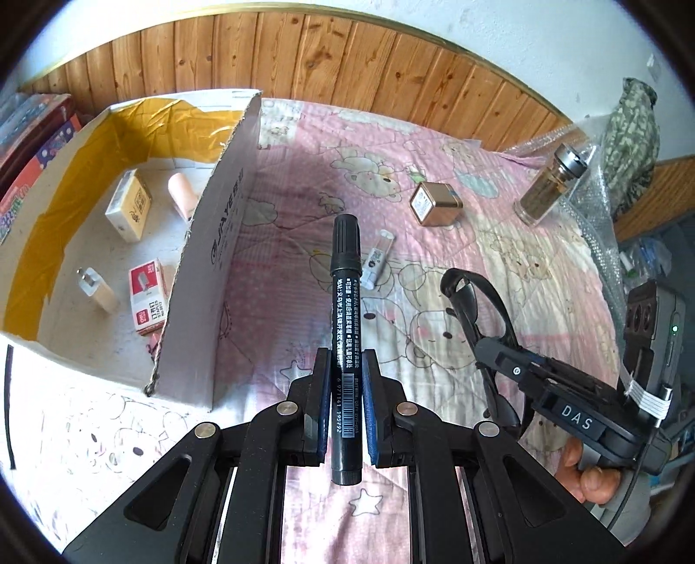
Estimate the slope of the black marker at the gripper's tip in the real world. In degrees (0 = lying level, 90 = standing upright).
8 deg.
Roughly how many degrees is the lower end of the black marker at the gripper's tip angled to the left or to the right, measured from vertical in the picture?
To the right by 1 deg.
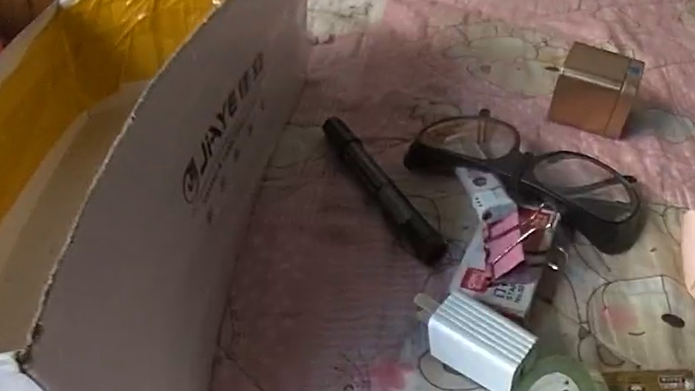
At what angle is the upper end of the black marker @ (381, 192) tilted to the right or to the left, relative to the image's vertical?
To the left by 38 deg.
